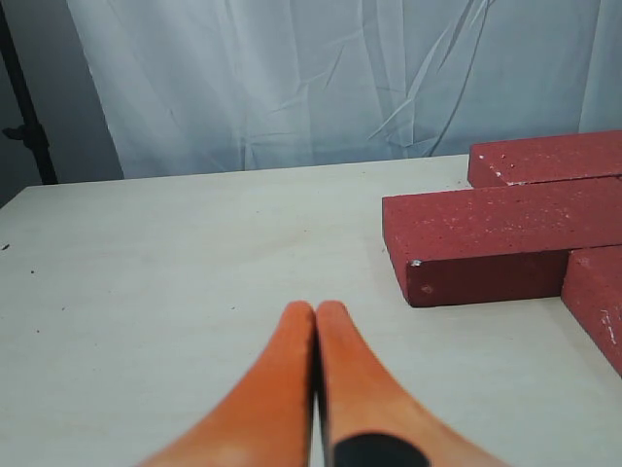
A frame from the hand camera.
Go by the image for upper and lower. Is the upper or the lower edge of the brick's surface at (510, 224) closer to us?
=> Lower.
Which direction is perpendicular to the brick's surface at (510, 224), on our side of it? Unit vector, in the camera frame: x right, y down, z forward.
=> x=-0.08, y=-0.85, z=-0.52
